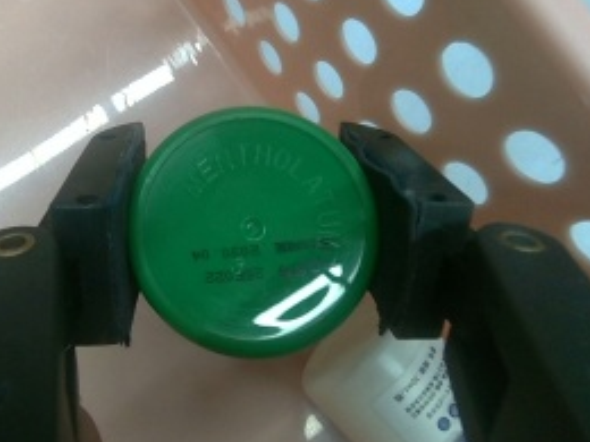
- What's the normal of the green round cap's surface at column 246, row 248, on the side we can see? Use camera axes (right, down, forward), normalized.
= [0.12, -0.09, -0.99]
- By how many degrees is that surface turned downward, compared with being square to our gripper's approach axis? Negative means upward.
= -25
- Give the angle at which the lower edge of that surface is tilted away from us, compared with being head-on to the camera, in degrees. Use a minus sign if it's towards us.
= -2
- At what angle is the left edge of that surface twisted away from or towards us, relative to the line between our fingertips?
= Away by 2°
